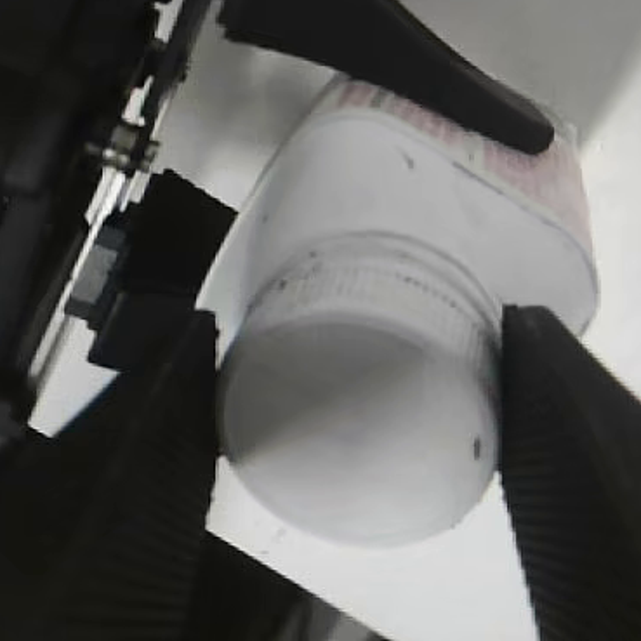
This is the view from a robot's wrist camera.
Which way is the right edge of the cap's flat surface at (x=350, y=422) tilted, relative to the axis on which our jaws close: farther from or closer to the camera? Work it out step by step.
Normal (right, down, forward): x=-0.21, y=0.45, z=-0.87
Line between the fingertips: x=1.00, y=0.00, z=-0.03
Result: Closer to the camera.

